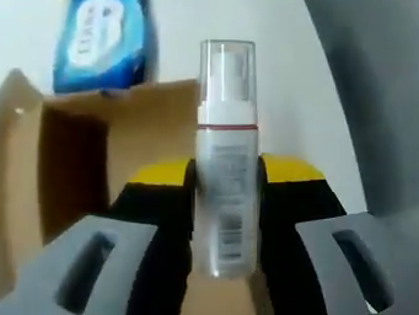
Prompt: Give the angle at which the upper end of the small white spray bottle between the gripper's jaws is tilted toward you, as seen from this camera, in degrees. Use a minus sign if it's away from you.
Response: 1

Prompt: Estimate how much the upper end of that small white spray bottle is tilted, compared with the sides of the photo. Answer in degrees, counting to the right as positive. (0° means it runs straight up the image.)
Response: 0

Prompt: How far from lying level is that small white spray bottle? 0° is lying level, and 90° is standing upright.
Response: 8 degrees

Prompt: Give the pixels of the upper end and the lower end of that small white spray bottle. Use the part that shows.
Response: (227, 41) and (225, 277)

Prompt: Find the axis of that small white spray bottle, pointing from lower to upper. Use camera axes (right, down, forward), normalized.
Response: [0.02, -1.00, 0.00]

